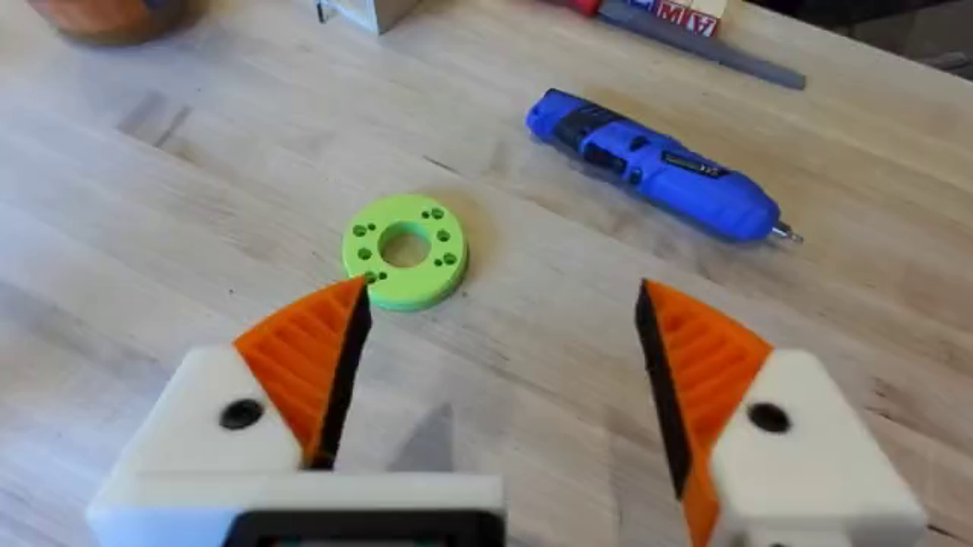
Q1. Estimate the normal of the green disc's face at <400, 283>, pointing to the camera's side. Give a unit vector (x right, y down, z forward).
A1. x=0.03, y=-0.41, z=-0.91

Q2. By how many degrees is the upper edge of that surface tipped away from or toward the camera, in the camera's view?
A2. 23° away from the camera

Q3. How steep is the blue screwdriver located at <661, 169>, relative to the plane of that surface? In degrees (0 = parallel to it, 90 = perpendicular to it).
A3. 2°

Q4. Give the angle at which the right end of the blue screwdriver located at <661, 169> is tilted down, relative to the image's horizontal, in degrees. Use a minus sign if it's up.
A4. 28

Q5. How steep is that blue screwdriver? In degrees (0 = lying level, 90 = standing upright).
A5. 2°

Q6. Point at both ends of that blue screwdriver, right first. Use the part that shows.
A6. <799, 243> and <535, 101>

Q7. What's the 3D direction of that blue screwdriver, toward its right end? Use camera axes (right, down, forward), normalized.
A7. x=0.82, y=0.53, z=-0.24

